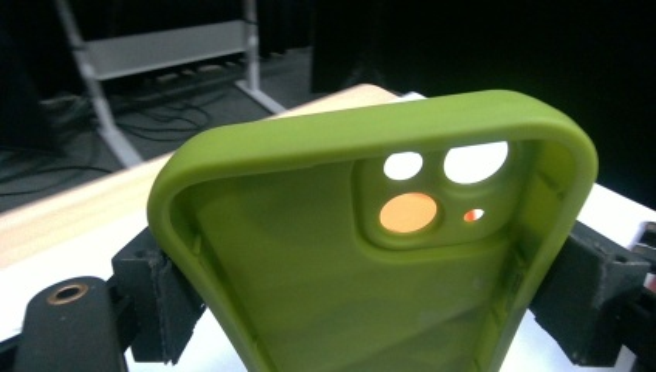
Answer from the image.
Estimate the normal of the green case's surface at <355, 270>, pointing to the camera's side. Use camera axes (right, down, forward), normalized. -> x=0.07, y=0.51, z=-0.86
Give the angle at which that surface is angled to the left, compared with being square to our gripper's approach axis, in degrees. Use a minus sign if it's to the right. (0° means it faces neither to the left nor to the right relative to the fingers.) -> -4
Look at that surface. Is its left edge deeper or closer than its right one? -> closer
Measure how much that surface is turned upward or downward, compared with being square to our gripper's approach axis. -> downward by 13°
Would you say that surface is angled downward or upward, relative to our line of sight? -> downward
